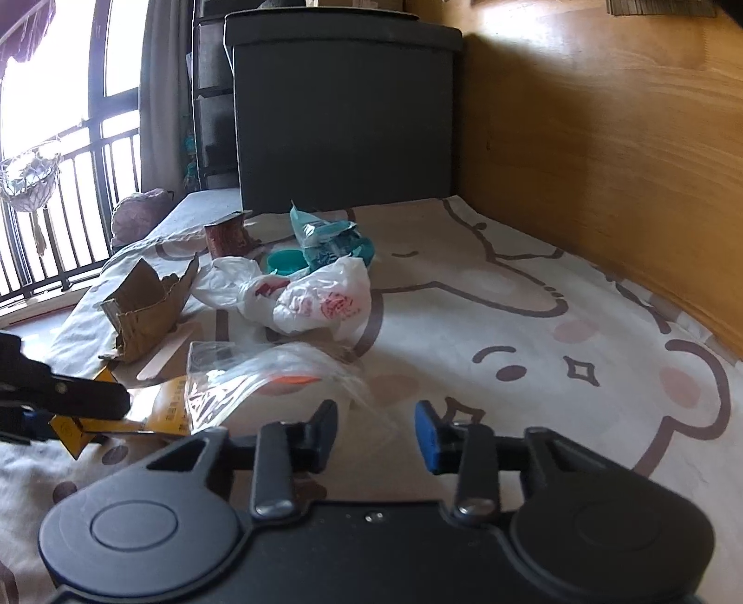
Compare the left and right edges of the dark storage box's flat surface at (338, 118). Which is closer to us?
the left edge
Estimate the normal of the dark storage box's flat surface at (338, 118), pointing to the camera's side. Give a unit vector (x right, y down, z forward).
x=0.32, y=0.44, z=-0.84
